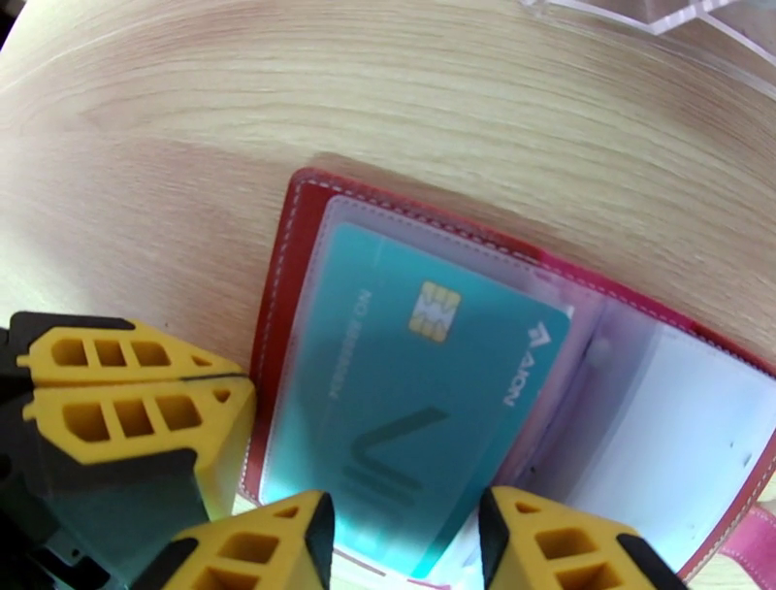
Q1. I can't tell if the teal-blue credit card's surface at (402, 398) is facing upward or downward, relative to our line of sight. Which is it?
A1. Down.

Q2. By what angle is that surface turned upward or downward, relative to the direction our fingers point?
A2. Up by 18°.

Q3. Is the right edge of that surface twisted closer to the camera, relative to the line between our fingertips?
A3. Yes.

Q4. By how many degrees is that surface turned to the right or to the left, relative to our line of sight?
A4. Left by 18°.

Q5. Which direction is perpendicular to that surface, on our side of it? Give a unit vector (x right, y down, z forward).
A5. (-0.32, 0.13, -0.94)

